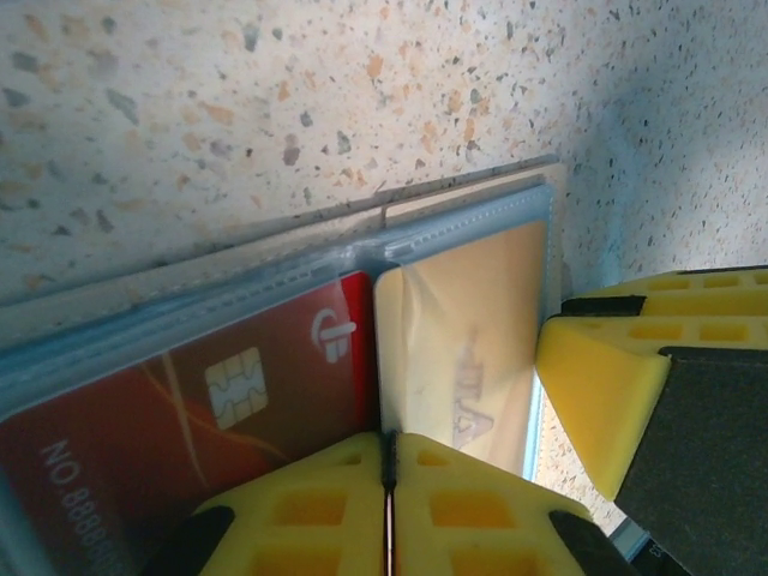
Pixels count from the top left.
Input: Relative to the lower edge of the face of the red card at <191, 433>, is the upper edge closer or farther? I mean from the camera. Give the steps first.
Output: Normal (right, down, forward): x=0.64, y=0.21, z=-0.74
Result: Closer.
